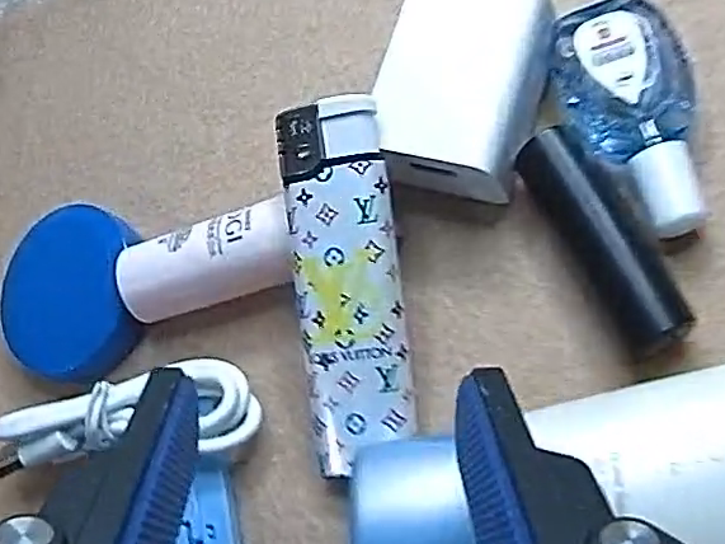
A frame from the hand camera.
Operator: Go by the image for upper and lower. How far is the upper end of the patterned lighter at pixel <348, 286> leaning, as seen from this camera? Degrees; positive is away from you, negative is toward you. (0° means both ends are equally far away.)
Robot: 0
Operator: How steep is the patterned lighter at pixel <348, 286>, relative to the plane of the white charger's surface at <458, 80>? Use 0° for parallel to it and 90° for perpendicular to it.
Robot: 17 degrees.
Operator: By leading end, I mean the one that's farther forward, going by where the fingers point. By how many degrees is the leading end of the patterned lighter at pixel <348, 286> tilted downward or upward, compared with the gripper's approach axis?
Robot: Up by 67 degrees.
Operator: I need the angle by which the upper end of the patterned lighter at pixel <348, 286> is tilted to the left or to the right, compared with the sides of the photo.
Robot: Left by 8 degrees.
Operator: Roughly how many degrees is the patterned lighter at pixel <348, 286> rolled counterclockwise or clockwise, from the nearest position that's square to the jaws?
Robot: CCW by 8 degrees.
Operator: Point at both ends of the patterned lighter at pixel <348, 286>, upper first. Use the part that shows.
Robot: <322, 97> and <373, 473>
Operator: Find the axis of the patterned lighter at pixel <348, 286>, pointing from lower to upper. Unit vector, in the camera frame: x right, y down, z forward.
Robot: (-0.13, -0.99, 0.02)
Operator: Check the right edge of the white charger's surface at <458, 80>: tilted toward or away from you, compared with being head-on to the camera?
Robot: Toward.
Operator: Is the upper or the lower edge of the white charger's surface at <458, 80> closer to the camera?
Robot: Lower.
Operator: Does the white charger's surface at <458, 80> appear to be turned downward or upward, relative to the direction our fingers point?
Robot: Up.
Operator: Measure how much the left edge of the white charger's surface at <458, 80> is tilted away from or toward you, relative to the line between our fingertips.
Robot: Away by 25 degrees.
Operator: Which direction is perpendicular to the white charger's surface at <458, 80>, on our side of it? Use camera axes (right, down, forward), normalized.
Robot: (-0.38, -0.27, -0.88)
